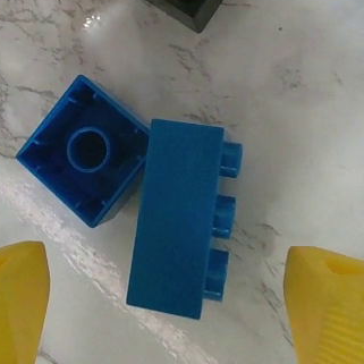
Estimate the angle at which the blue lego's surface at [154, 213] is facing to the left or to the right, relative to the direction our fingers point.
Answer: 9° left
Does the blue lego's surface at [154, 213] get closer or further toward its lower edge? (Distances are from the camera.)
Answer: further
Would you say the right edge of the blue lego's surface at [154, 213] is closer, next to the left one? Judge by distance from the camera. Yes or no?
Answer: yes
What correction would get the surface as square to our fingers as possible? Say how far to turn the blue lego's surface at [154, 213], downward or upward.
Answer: turn it 30° down
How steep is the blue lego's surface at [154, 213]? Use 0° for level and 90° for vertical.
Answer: 3°
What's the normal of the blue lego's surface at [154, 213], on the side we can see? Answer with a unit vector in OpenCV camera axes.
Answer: (-0.11, 0.09, -0.99)
